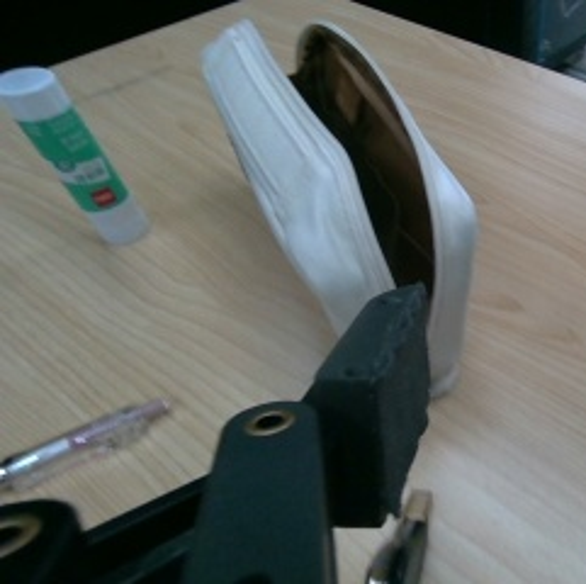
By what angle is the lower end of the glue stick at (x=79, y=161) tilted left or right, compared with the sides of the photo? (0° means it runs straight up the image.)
Right by 34°.

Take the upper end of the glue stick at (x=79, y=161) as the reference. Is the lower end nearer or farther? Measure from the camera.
Farther.

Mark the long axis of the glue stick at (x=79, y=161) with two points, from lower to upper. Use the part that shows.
(x=132, y=240) and (x=15, y=68)

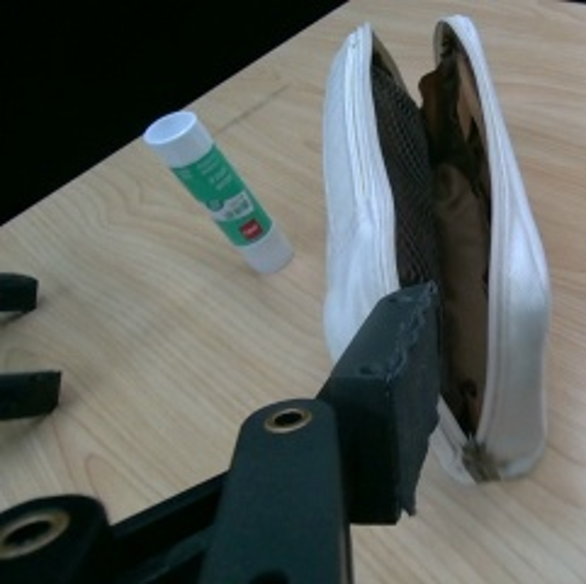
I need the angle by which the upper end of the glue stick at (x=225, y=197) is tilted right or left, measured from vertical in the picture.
Left by 39°.

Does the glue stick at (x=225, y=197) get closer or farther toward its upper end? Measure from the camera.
Closer.

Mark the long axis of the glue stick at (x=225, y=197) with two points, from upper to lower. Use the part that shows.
(x=161, y=118) and (x=282, y=267)

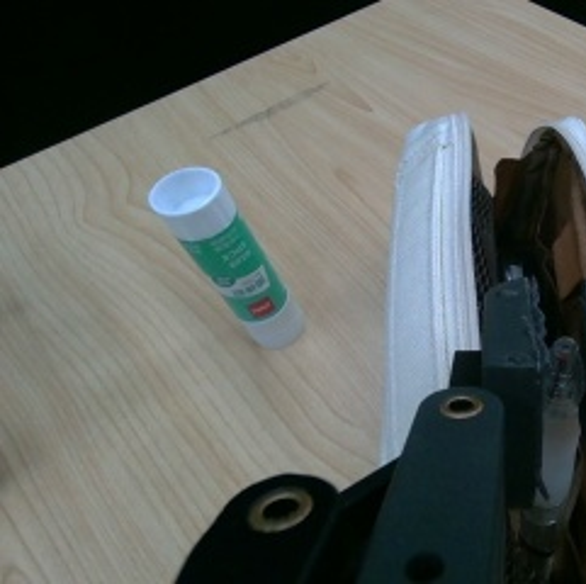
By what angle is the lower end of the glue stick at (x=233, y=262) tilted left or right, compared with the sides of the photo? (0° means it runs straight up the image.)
Right by 36°.

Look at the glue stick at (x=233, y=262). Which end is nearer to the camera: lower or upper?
Upper.

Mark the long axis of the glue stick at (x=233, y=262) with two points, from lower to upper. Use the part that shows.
(x=291, y=342) and (x=168, y=172)

